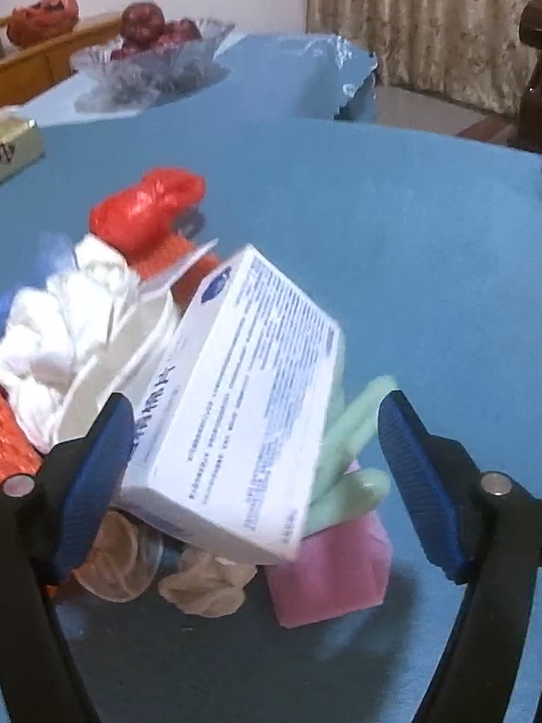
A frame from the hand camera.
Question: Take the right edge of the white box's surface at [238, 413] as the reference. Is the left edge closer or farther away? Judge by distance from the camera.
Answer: Closer.

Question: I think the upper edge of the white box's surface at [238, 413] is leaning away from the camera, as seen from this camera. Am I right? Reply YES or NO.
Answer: YES

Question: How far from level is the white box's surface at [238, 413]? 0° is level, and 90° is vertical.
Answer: 48 degrees.

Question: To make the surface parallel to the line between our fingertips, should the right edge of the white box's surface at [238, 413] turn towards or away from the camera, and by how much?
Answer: Turn it towards the camera by 41 degrees.

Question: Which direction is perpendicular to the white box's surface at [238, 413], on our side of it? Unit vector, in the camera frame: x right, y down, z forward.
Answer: [0.68, -0.37, -0.63]

